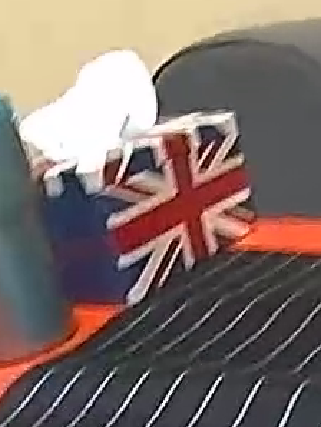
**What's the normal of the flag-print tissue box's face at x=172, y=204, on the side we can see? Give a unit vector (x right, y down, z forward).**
x=0.82, y=-0.03, z=-0.57

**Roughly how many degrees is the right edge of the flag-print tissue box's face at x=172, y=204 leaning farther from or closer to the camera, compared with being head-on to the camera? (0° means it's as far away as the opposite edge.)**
farther by 56 degrees

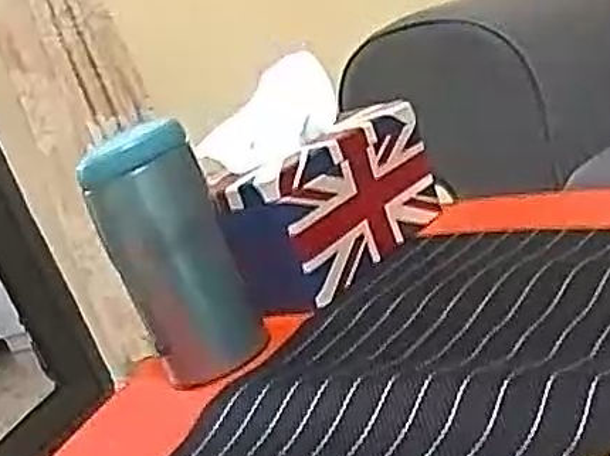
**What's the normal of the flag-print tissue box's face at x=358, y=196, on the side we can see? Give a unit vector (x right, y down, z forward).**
x=0.75, y=-0.10, z=-0.65

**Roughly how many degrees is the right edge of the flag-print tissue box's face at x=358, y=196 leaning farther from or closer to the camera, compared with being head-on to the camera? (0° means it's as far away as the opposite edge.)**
farther by 53 degrees

